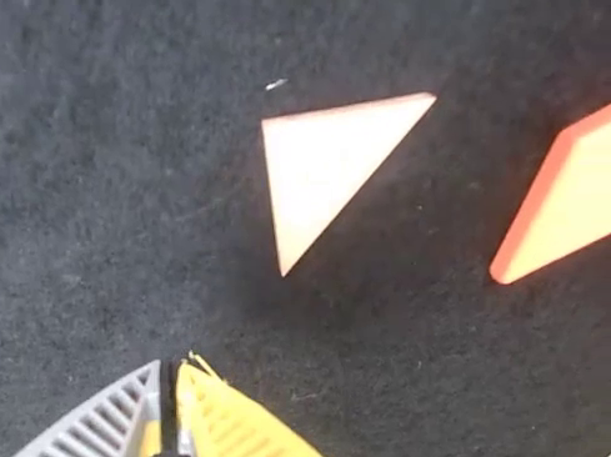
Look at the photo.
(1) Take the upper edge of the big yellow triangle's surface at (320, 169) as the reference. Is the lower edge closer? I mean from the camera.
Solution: no
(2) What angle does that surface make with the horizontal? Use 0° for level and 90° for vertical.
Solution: 9°
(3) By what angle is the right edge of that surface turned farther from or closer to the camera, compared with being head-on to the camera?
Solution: farther from the camera by 3°
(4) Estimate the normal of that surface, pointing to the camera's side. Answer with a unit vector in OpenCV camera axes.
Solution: x=0.03, y=0.46, z=-0.89
